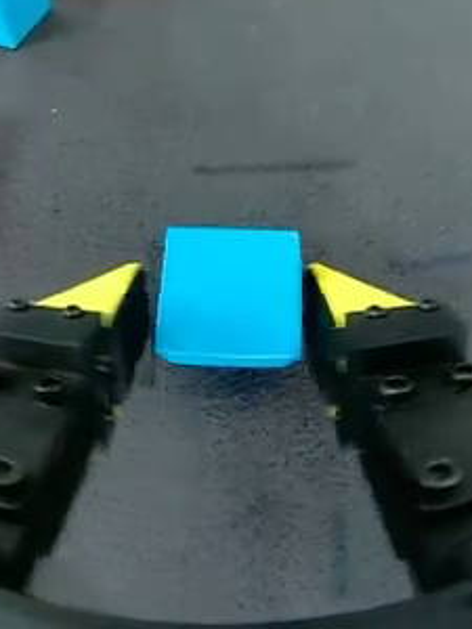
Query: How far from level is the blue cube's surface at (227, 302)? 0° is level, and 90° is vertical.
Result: 2 deg
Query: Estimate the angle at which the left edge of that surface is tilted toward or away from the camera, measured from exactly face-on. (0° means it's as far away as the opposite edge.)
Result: 1 deg away from the camera
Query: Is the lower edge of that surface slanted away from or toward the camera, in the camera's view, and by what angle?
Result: 11 deg toward the camera
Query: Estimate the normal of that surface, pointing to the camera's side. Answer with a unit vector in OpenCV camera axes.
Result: x=0.00, y=-0.17, z=-0.98
